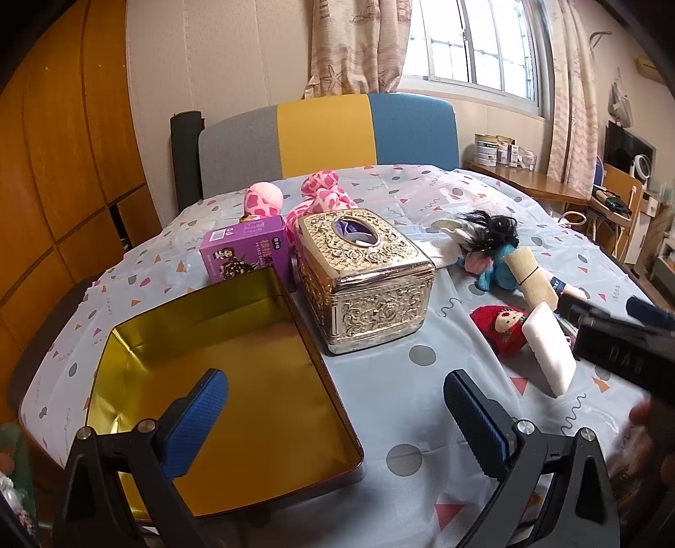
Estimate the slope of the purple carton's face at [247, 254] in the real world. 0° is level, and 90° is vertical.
87°
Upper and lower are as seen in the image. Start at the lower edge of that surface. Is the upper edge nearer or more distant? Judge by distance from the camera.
Nearer
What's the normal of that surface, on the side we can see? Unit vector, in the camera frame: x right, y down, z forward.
[0.24, 0.49, -0.83]
